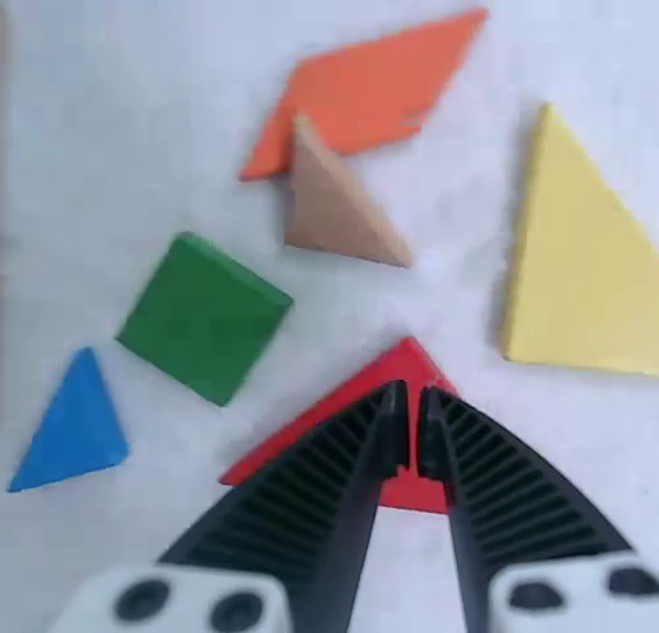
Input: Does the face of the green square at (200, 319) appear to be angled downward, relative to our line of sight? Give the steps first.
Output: Normal (right, down, forward): (-0.12, 0.25, -0.96)
Result: yep
